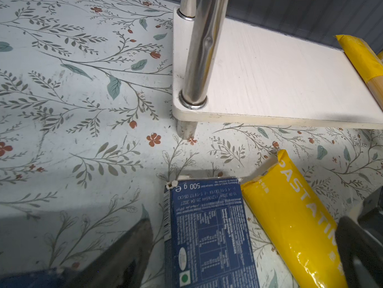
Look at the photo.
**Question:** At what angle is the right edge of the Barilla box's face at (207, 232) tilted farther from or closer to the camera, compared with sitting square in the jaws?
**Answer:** Farther by 20°

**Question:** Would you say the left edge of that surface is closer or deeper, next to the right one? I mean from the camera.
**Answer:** Closer

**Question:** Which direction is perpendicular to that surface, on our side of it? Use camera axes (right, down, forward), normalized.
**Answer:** [0.11, -0.46, -0.88]

